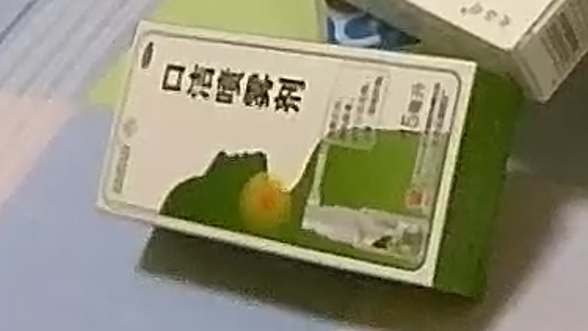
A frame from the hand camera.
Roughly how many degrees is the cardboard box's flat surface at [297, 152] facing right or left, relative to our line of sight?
left by 35°
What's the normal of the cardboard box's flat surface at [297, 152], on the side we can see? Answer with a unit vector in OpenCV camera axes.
[-0.57, -0.15, -0.81]
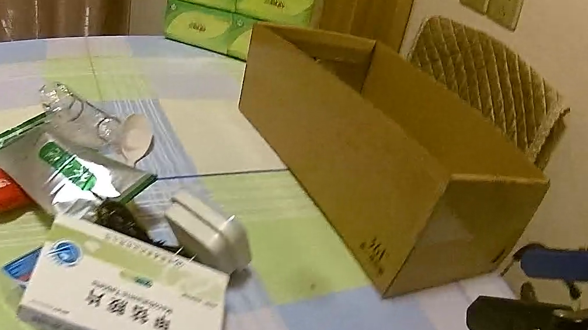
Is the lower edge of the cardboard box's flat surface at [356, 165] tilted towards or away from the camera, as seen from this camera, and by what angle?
away by 4°
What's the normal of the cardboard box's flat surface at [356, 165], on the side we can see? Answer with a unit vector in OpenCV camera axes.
[-0.84, 0.06, -0.54]
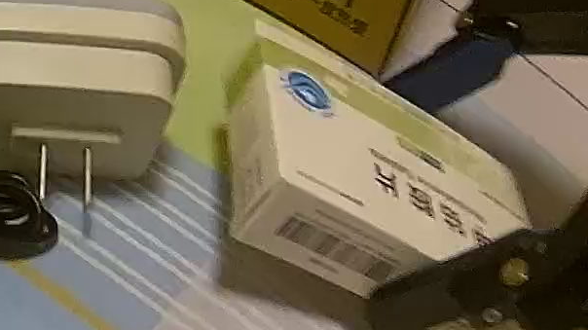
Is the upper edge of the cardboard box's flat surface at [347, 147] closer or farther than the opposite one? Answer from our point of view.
farther
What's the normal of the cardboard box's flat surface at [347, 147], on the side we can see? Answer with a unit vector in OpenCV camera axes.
[0.50, -0.66, -0.57]
